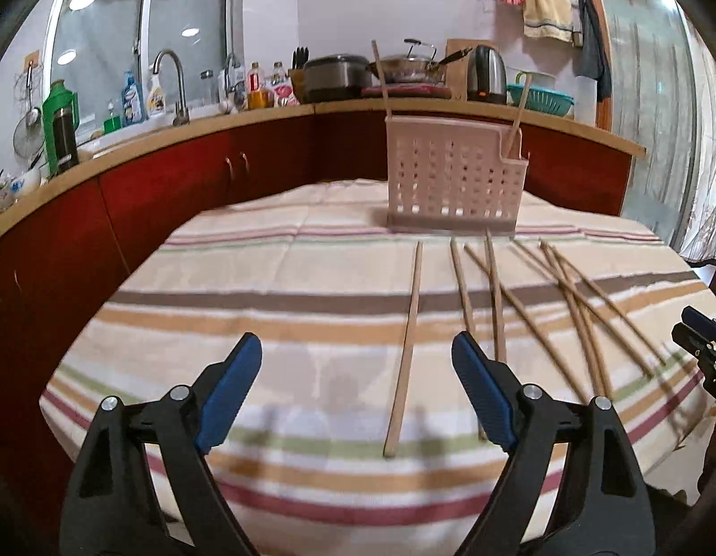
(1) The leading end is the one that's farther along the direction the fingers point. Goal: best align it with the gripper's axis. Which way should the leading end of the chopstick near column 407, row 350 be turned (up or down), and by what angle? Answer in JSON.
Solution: {"turn": "down", "degrees": 19}
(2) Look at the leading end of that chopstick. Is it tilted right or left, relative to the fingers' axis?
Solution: Right.
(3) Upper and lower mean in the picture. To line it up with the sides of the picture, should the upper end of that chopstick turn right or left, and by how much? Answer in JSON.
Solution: {"turn": "left", "degrees": 8}
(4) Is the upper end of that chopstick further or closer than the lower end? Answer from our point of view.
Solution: Further.
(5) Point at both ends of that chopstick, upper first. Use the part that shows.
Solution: column 419, row 240 and column 388, row 458
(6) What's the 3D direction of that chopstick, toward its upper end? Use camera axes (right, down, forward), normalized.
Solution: x=0.23, y=-0.59, z=0.78
